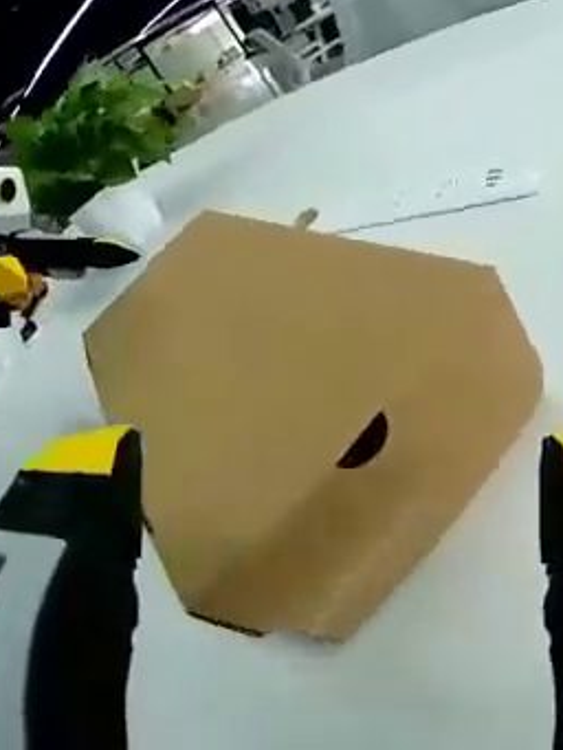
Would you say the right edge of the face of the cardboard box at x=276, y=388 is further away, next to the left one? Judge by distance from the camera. No
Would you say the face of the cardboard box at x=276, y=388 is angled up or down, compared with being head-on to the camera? Up
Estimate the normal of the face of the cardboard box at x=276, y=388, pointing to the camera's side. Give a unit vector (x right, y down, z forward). x=-0.57, y=-0.57, z=-0.59
